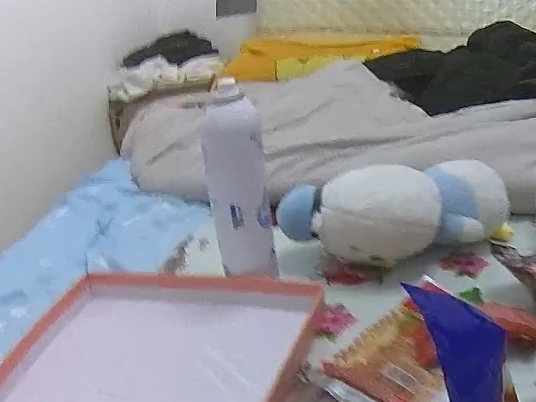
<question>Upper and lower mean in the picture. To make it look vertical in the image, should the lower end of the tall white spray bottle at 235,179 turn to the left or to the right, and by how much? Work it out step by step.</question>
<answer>Ends: lower 252,282; upper 225,77
Result: Turn it 8° left</answer>
